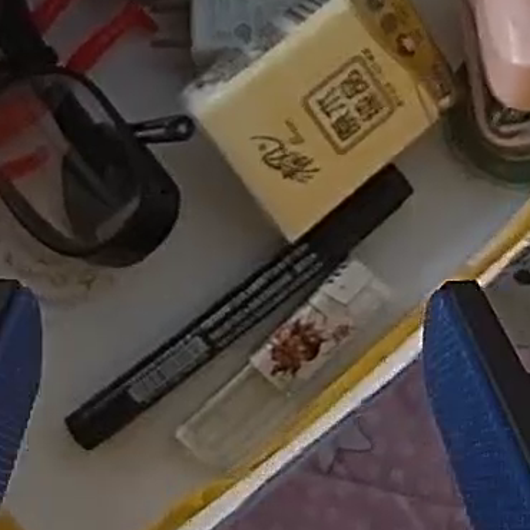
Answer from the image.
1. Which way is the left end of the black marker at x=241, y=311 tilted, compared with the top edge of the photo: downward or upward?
Down
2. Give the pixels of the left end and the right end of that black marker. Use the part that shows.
x=71, y=436 and x=407, y=179
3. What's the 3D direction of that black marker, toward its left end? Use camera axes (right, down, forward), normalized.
(-0.79, 0.62, -0.01)
